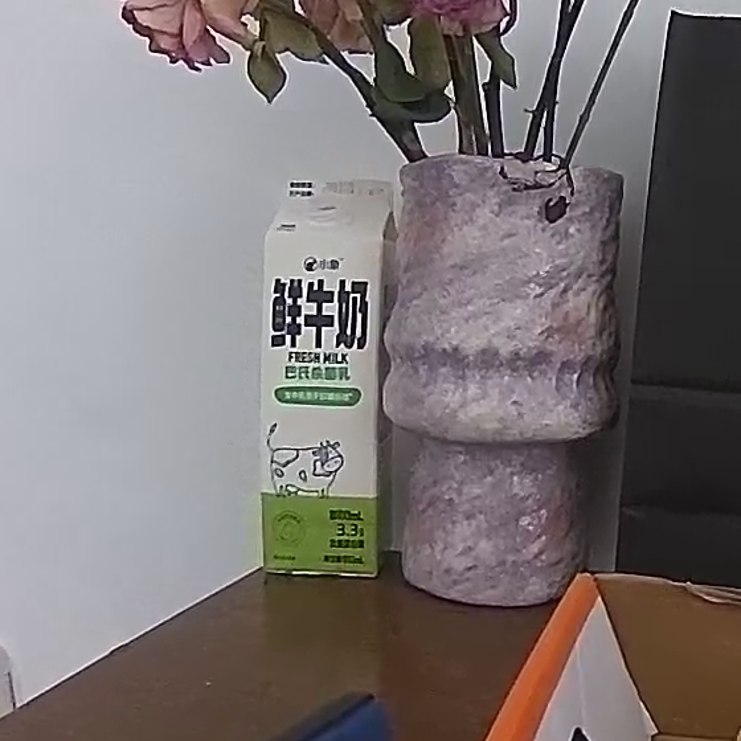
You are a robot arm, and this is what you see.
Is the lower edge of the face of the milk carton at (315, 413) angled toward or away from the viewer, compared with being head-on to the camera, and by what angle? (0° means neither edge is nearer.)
Away by 7 degrees
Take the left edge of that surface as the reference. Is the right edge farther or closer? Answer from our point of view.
Closer
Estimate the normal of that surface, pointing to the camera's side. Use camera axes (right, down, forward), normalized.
(-0.19, 0.07, -0.98)
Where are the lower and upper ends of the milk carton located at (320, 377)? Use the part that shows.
(321, 575) and (330, 180)
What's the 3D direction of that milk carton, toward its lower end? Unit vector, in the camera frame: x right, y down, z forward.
(-0.02, 1.00, 0.07)
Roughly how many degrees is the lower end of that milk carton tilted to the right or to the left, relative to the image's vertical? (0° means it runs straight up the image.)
Left by 1 degree
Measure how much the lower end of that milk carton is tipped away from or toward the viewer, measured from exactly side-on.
Away by 5 degrees
